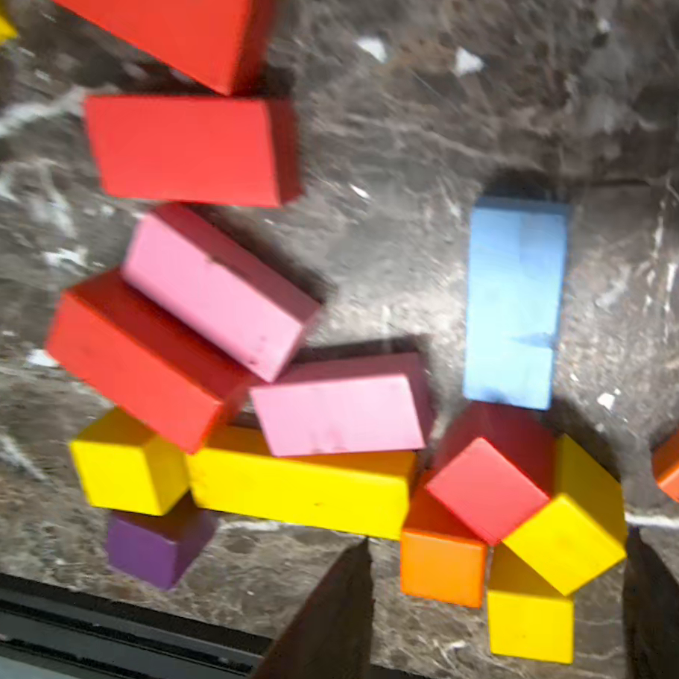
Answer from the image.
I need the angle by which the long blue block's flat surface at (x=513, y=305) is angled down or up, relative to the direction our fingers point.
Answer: up by 6 deg
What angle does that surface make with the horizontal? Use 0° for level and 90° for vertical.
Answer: 1 deg
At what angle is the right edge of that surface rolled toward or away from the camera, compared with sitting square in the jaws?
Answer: toward by 9 deg
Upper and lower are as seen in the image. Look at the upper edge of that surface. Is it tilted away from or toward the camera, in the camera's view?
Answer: toward
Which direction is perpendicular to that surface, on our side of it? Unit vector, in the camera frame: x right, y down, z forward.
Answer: [-0.41, 0.44, -0.80]
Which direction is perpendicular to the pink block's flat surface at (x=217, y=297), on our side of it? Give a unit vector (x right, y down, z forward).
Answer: [-0.41, 0.45, -0.79]
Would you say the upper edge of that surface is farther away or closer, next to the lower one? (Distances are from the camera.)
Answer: closer
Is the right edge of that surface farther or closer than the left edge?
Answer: closer
